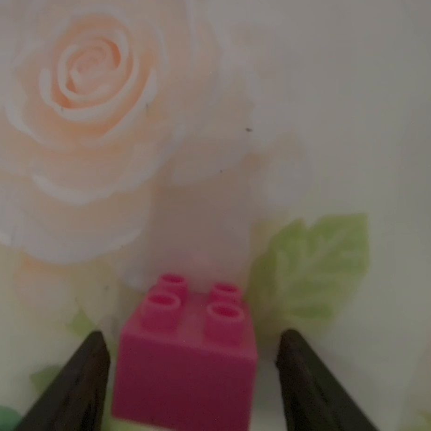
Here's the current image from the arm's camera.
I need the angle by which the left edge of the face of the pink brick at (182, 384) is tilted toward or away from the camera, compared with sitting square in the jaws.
8° away from the camera
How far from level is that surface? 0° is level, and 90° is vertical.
6°
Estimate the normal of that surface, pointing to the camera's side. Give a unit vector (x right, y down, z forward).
[-0.07, 0.05, -1.00]
